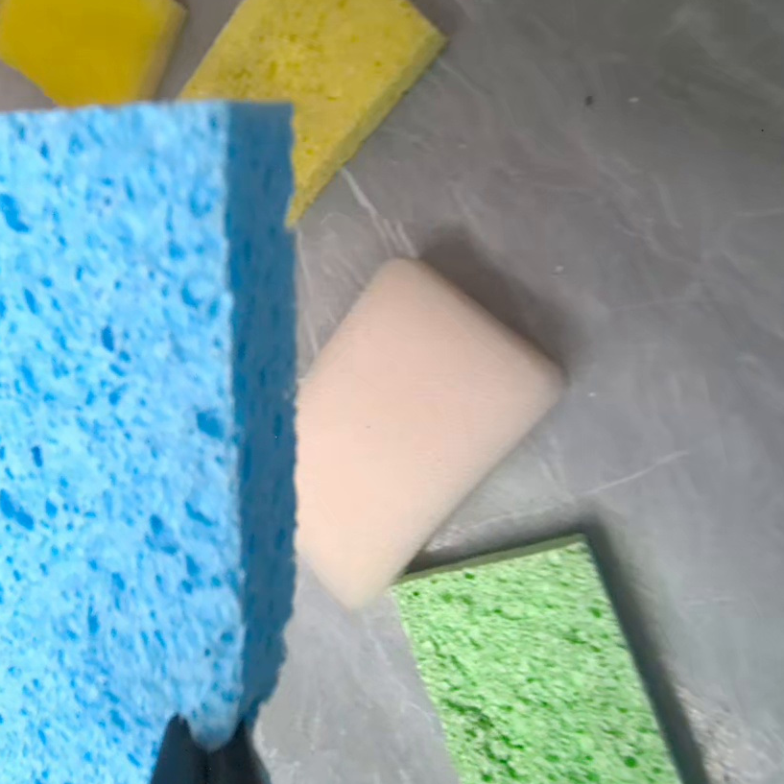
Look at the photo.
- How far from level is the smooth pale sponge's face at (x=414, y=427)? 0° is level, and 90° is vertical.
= 1°.
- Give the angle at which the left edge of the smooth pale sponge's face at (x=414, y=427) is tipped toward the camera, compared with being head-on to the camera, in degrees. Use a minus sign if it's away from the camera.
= -21
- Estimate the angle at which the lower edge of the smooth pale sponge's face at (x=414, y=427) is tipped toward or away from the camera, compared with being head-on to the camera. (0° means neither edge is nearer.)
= 9° away from the camera.
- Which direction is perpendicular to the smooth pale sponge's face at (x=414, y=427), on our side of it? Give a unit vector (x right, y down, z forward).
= x=-0.37, y=0.10, z=-0.92
